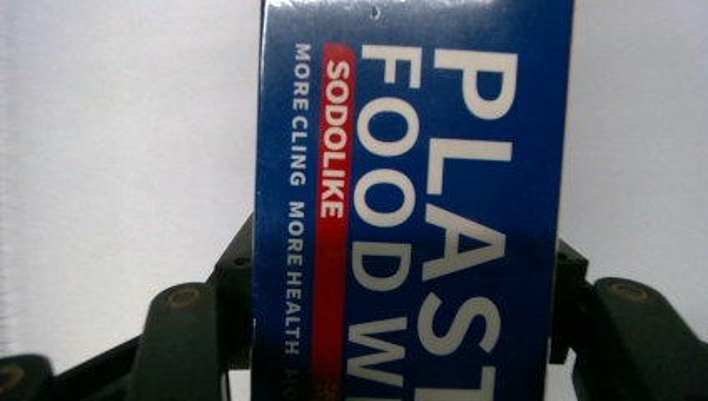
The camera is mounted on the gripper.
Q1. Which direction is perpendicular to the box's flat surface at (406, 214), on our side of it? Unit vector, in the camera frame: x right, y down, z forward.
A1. [0.00, 0.07, -1.00]

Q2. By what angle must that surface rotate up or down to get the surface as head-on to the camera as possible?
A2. turn it up by 7°

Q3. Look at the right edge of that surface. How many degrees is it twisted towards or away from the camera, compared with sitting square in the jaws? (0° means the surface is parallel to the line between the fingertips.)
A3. towards the camera by 1°

